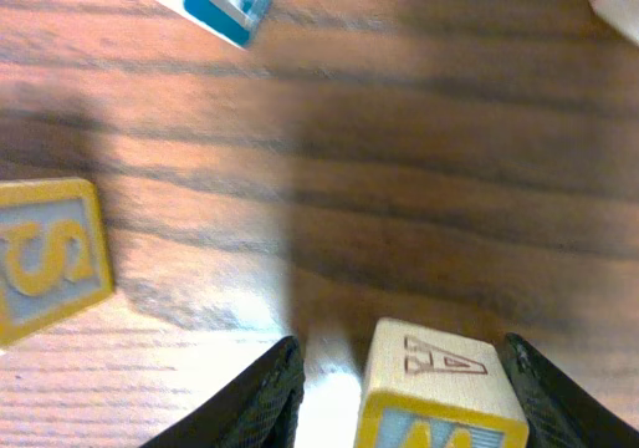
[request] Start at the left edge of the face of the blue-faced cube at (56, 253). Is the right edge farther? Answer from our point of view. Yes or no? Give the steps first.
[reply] Normal (right, down, forward): [0.97, -0.07, -0.22]
Result: yes
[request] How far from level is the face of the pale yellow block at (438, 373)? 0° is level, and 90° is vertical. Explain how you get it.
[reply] Normal (right, down, forward): [0.15, -0.94, -0.30]
Up: [-0.19, 0.17, -0.97]
Result: 84°
